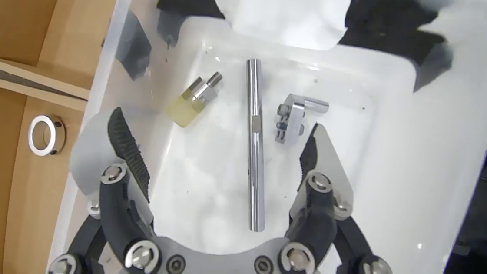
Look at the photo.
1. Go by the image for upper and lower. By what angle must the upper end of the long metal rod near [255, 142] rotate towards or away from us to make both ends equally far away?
Turn it away from us by 4°
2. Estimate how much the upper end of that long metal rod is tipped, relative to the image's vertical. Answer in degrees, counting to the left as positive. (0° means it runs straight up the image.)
1
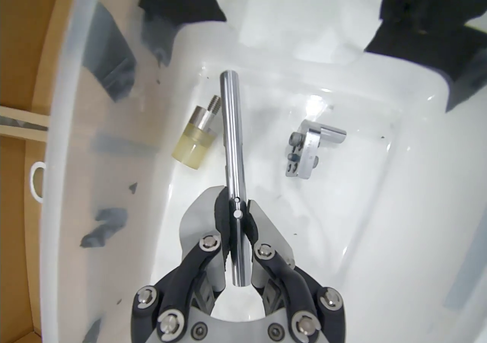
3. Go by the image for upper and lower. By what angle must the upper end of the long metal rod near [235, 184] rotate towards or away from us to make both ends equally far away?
Turn it towards us by 2°
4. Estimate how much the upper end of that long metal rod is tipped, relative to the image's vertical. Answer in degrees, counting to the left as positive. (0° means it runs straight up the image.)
3
